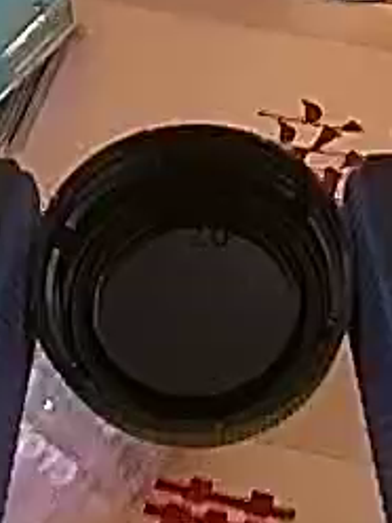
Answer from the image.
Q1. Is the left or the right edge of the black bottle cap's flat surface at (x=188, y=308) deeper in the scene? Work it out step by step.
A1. Normal (right, down, forward): [-0.17, 0.00, -0.99]
Result: left

